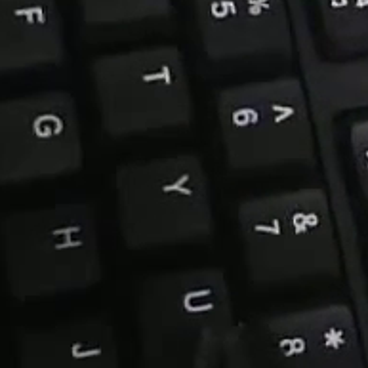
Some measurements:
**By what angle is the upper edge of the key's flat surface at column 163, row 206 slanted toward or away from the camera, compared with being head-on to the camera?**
away from the camera by 8°

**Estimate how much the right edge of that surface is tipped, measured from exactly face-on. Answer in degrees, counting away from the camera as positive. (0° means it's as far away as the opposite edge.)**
1

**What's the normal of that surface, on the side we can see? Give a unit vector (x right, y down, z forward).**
x=0.03, y=-0.17, z=-0.99

